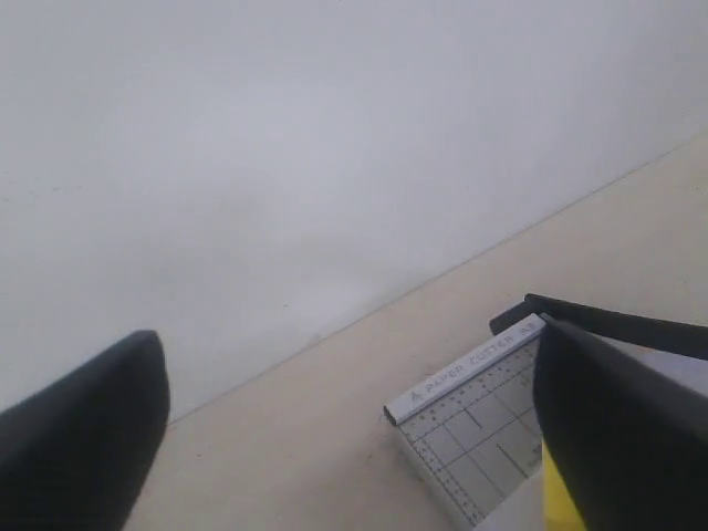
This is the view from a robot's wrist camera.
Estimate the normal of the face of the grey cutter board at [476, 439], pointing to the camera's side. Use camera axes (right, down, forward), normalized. [-0.20, -0.74, -0.65]
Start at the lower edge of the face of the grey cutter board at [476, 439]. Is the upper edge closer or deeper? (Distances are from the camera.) Deeper.
